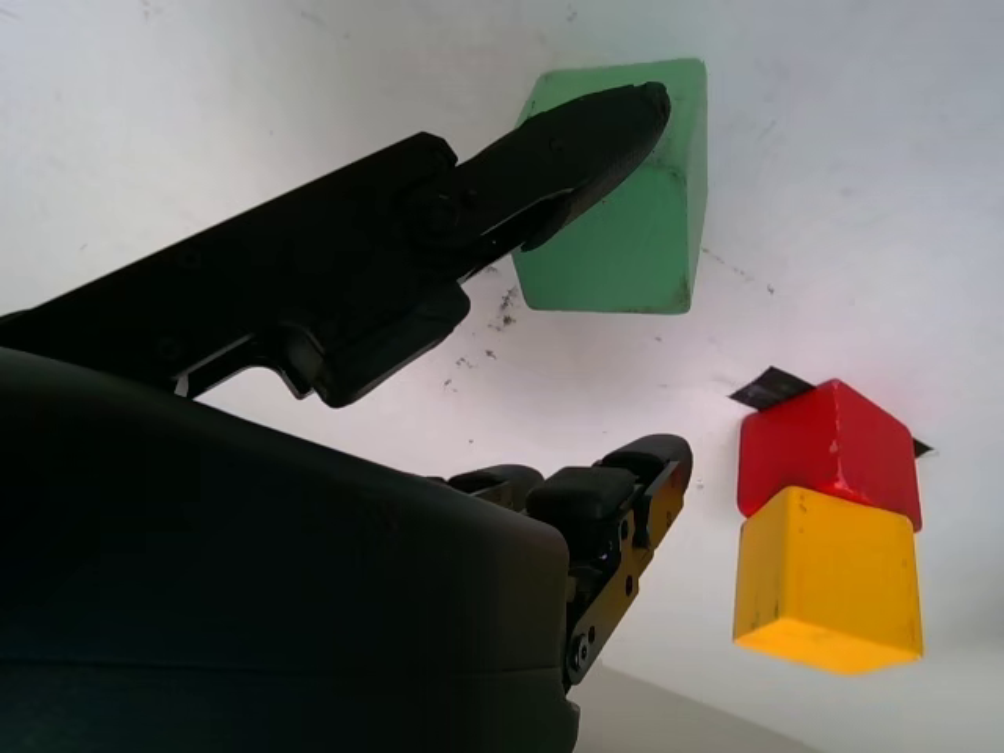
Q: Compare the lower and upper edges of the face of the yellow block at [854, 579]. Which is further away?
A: The upper edge.
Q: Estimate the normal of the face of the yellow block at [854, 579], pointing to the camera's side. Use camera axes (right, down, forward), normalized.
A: (0.05, -0.54, -0.84)
